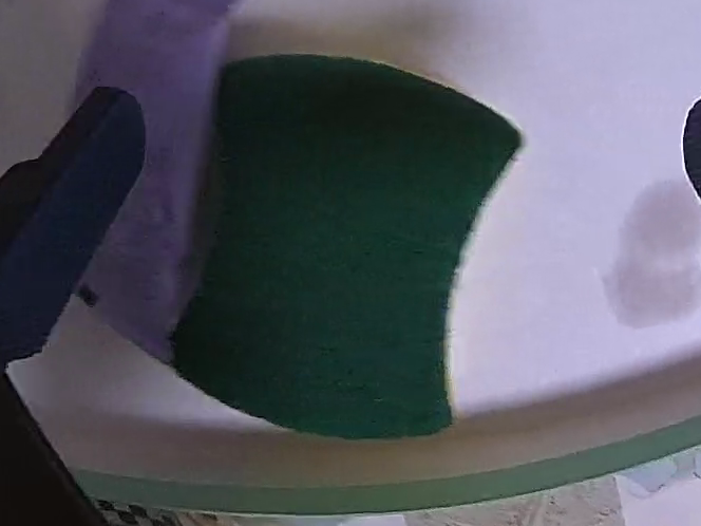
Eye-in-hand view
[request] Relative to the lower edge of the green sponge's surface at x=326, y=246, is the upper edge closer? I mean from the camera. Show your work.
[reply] Normal (right, down, forward): [-0.12, 0.26, -0.96]
Result: yes
